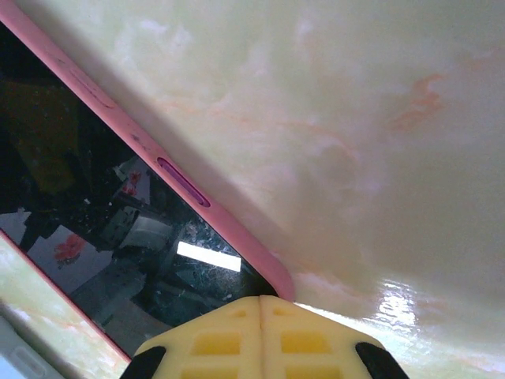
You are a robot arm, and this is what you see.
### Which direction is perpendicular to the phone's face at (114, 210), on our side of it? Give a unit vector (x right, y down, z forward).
(-0.30, 0.27, -0.92)

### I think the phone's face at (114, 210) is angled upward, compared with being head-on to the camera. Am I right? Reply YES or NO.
NO

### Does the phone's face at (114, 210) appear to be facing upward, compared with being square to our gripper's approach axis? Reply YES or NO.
YES

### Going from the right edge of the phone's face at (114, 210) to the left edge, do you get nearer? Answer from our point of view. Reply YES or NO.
NO

